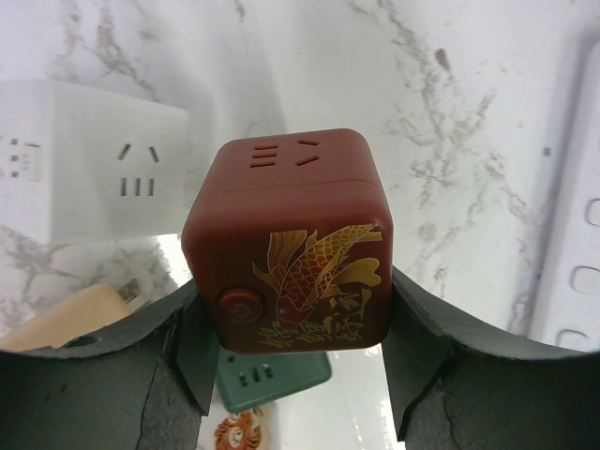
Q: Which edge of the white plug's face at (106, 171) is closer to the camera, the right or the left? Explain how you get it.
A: Normal (right, down, forward): (0.80, 0.24, -0.55)
Result: Left.
